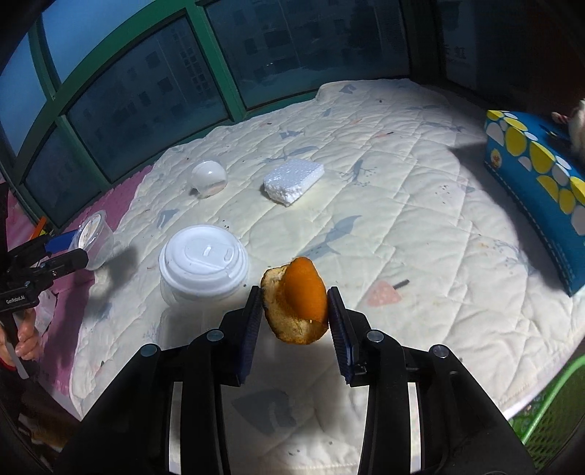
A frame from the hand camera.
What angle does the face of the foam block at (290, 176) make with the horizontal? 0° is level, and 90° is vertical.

3°

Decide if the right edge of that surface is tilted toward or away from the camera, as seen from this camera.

toward

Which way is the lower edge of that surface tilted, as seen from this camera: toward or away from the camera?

toward

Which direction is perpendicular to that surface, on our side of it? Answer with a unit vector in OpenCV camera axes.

x=-0.30, y=-0.66, z=-0.69

